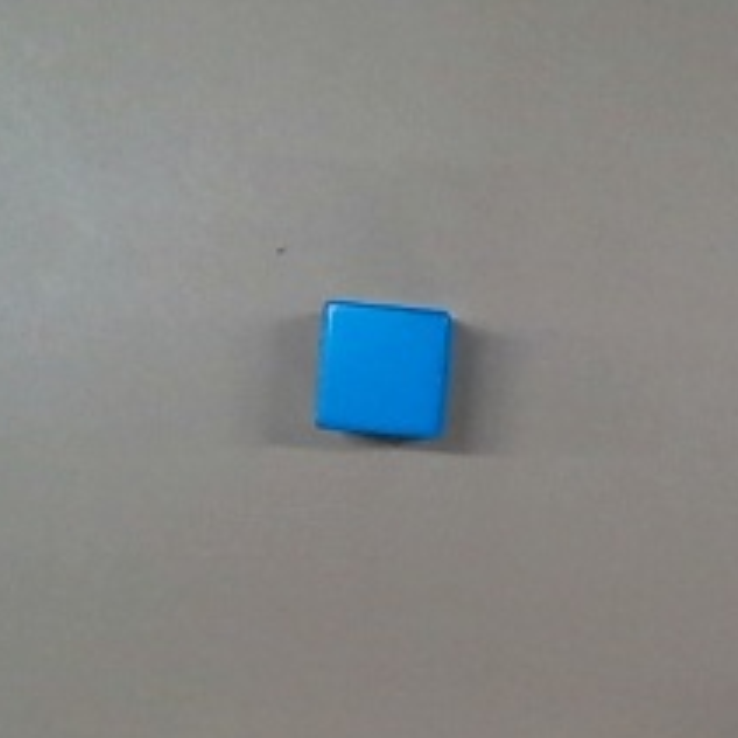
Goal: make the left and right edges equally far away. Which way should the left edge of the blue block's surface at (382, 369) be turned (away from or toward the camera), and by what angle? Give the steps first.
Normal (right, down, forward): (-0.08, -0.02, -1.00)
Result: Turn it 4° toward the camera.
